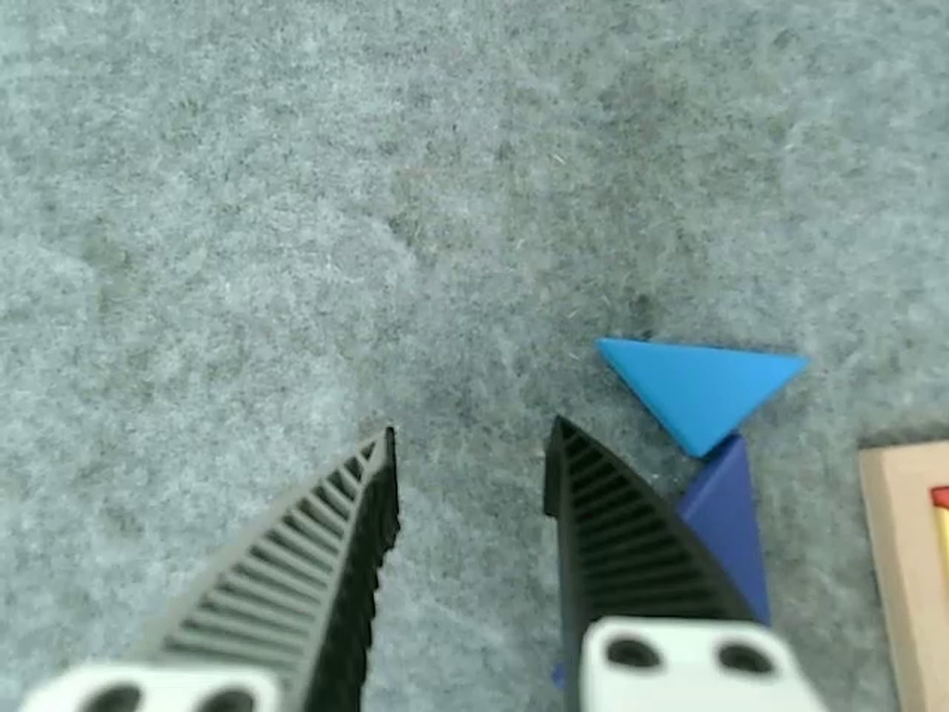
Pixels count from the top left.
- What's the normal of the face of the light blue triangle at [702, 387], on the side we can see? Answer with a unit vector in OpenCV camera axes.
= (0.03, -0.16, -0.99)
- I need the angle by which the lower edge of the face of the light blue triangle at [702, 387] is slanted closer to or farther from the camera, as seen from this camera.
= closer to the camera by 7°
